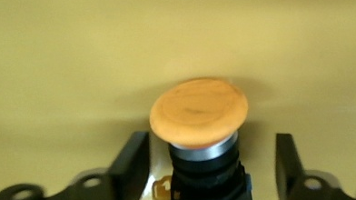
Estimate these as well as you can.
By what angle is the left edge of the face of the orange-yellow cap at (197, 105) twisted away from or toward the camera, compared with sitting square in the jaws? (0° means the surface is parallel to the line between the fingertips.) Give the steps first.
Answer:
Normal (right, down, forward): (-0.15, -0.72, -0.68)
Line between the fingertips: (0.99, 0.00, -0.16)
Result: 2 deg away
